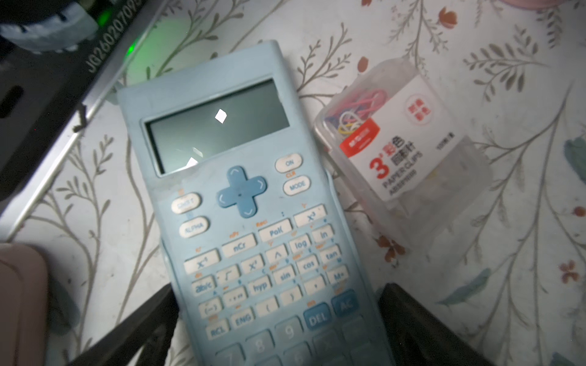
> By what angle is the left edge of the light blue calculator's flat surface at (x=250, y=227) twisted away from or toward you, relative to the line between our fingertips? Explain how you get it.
Normal (right, down, forward): (0.12, -0.08, -0.99)
Line between the fingertips: (1.00, 0.00, 0.06)
Result: 3 deg toward
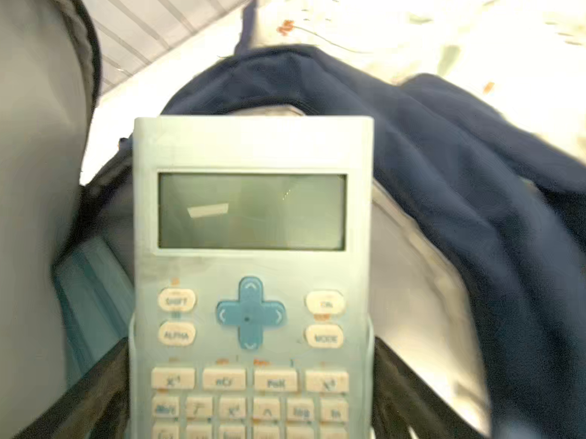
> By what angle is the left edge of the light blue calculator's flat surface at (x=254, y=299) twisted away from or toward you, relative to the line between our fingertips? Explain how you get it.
Normal (right, down, forward): (0.14, 0.07, -0.99)
Line between the fingertips: (0.99, -0.01, 0.17)
Result: 2 deg away
